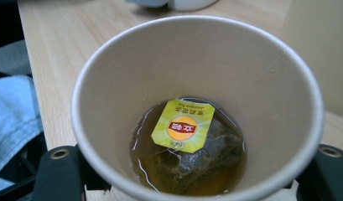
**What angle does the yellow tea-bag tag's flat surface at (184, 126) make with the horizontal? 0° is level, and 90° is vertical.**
5°

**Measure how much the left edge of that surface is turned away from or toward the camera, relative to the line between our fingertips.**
Away from the camera by 8°

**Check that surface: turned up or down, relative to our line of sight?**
Up

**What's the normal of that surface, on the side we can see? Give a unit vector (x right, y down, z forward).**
x=-0.10, y=-0.57, z=-0.81

